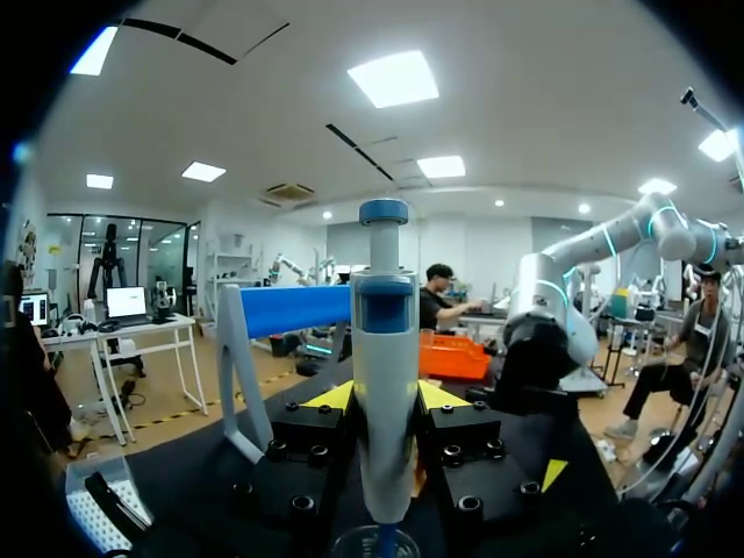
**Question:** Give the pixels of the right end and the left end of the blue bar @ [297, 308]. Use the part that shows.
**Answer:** [351, 301] and [243, 315]

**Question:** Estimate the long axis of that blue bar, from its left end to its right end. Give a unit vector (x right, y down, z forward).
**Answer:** (0.52, 0.00, 0.85)

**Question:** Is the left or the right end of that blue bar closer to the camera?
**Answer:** The left end

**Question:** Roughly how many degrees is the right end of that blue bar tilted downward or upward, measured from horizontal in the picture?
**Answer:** Upward by 7°

